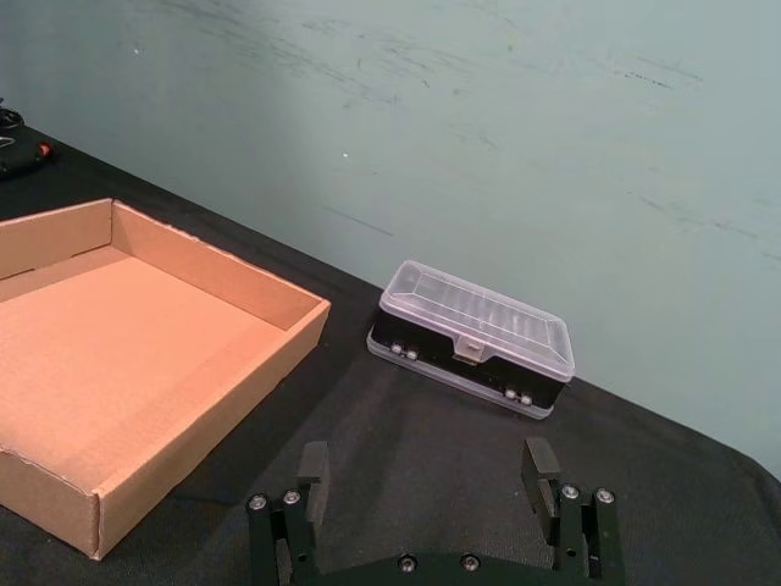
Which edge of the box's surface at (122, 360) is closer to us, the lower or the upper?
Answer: Lower
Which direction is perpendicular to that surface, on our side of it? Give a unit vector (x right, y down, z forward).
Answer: [0.31, -0.84, -0.45]
